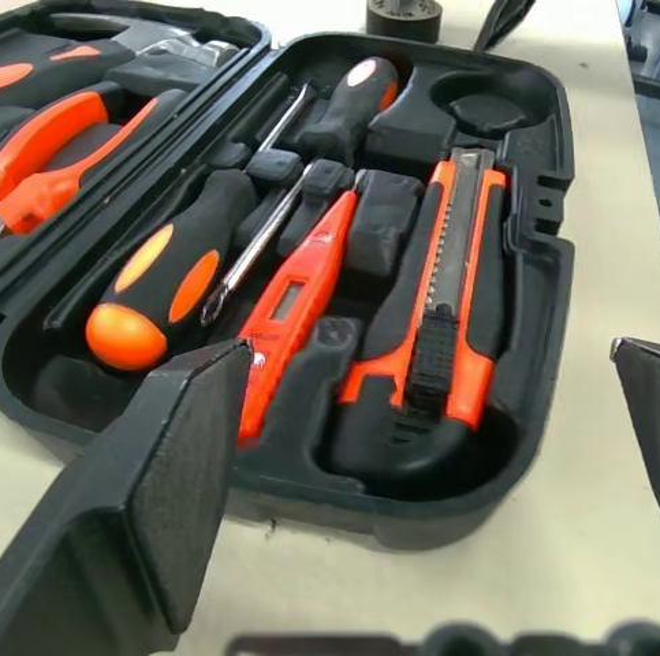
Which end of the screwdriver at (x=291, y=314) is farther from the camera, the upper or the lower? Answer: upper
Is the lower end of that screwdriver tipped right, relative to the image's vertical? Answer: no
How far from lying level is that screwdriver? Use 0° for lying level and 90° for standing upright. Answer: 3 deg
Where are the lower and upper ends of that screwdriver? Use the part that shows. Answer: (x=232, y=443) and (x=349, y=189)
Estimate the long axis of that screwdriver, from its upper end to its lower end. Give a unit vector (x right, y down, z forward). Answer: [-0.27, 0.71, -0.66]
